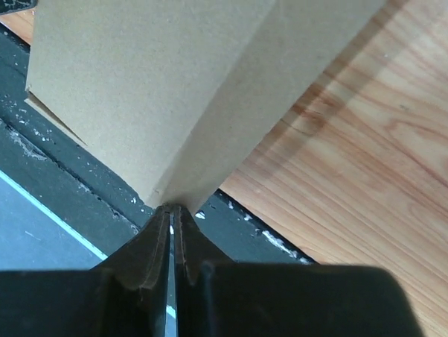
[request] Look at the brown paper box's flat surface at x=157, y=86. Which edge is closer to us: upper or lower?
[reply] the upper edge
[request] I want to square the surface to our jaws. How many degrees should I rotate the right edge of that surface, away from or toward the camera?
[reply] turn it away from the camera by 27°
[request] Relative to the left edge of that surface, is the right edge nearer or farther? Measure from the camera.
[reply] nearer
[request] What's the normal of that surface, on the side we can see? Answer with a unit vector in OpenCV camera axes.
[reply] (-0.33, 0.43, -0.84)
